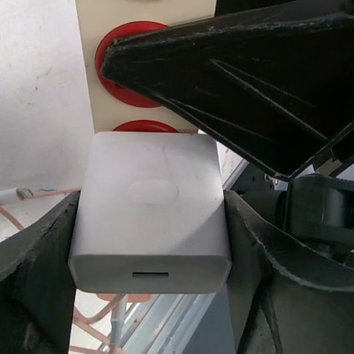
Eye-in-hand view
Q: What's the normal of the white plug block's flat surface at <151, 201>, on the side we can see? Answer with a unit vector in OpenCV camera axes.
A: x=0.07, y=-0.57, z=-0.82
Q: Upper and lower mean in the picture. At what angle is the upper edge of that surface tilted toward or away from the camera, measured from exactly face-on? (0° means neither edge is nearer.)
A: 31 degrees away
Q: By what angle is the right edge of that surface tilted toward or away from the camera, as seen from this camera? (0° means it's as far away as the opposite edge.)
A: 1 degree away
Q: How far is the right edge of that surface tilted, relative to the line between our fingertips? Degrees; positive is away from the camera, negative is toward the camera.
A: 3
